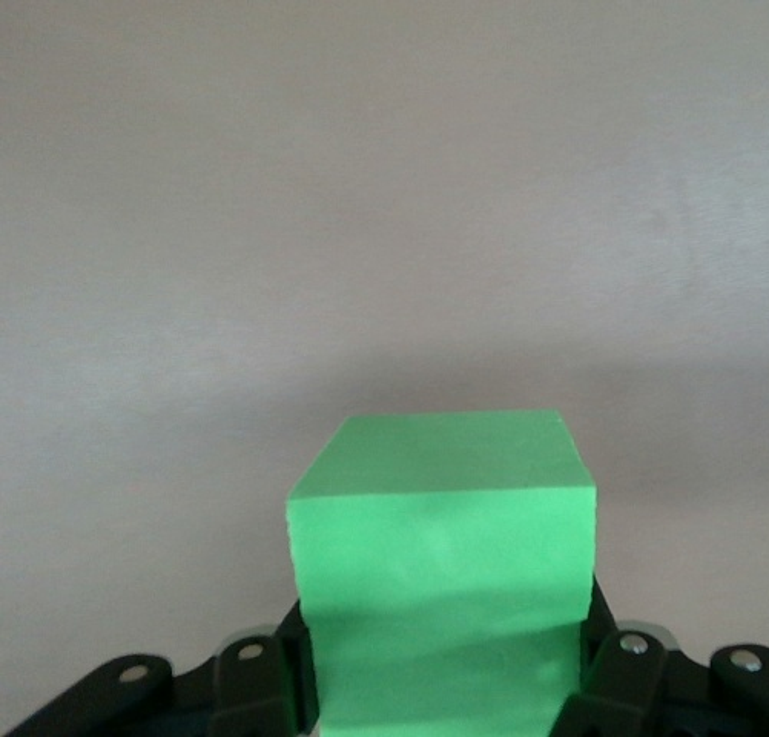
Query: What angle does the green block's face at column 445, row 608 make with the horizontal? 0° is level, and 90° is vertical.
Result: 10 deg
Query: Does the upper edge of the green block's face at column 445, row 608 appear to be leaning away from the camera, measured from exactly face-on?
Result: no
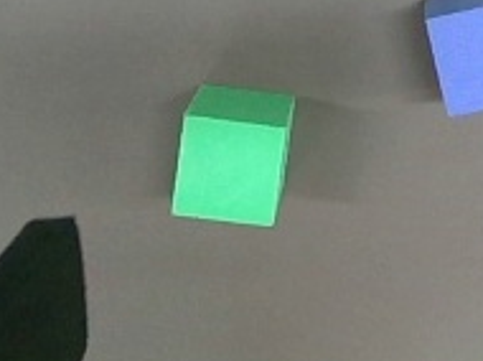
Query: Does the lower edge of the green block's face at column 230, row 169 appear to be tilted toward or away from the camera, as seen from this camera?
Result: away
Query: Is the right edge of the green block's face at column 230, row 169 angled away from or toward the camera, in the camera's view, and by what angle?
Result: 11 deg toward
